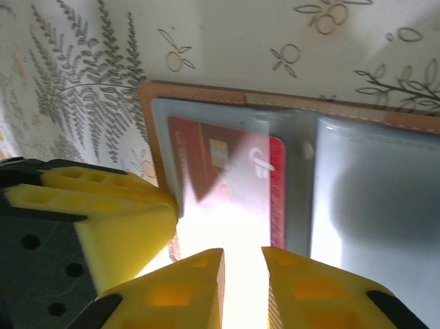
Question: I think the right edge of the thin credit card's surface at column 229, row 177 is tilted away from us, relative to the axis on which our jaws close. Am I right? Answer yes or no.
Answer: No.

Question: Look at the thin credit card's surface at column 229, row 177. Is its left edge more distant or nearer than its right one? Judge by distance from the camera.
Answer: More distant.

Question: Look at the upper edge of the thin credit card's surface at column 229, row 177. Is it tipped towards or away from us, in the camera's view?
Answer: Towards us.

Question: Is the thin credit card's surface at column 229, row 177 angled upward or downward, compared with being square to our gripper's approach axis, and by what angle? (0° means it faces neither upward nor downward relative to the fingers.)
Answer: 2° downward.

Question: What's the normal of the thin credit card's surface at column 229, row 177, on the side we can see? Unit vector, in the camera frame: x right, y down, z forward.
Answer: x=-0.63, y=0.40, z=-0.66

